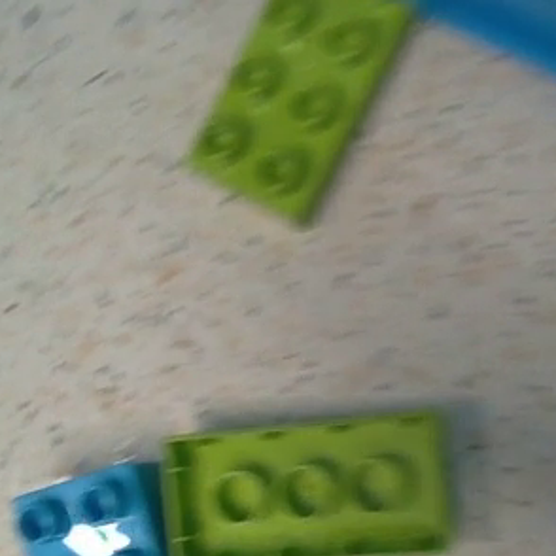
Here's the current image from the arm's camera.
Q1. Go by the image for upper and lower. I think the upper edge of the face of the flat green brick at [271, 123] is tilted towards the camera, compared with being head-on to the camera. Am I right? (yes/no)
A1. no

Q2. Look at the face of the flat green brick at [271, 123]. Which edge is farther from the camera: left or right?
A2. left

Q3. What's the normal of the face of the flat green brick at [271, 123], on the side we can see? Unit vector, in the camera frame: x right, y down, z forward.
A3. (-0.31, -0.23, -0.92)

